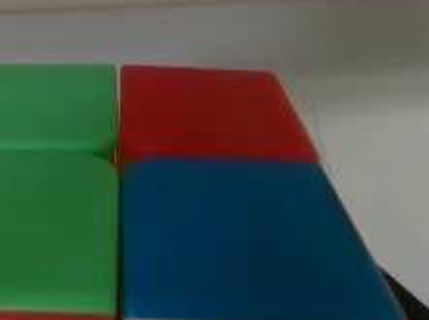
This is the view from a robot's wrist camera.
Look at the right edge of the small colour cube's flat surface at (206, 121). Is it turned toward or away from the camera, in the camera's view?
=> Away.
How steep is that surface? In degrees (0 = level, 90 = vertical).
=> 23°.
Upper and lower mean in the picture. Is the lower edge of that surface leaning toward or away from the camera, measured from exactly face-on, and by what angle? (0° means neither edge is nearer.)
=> Toward by 56°.
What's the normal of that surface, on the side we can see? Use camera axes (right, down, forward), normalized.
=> x=0.10, y=-0.79, z=-0.60
